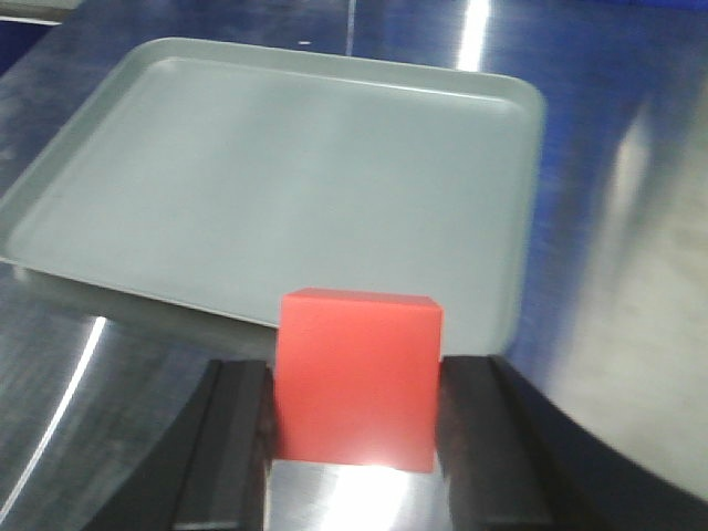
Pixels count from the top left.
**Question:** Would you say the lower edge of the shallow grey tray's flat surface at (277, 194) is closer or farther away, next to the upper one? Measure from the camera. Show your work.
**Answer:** Normal (right, down, forward): x=-0.06, y=-0.58, z=-0.81
Result: Closer

